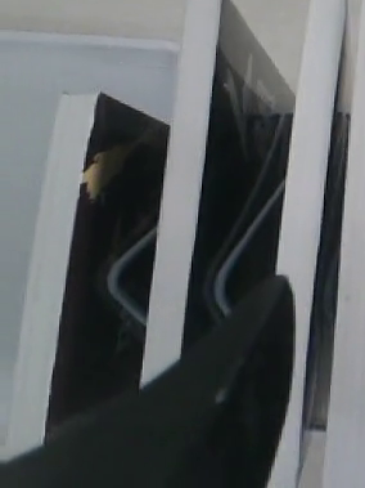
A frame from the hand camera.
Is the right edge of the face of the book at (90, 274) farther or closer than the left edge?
Farther.
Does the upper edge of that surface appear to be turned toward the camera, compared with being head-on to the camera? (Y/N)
Y
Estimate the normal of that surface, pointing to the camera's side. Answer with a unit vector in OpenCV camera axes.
[0.93, 0.10, -0.35]
